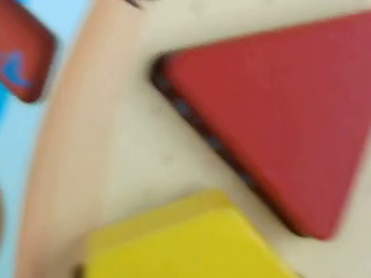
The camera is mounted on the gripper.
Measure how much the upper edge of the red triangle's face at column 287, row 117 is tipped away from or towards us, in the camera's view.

1° away

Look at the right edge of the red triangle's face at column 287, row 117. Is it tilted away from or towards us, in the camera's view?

away

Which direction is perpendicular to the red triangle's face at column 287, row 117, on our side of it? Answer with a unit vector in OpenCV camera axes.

x=0.10, y=0.00, z=-1.00

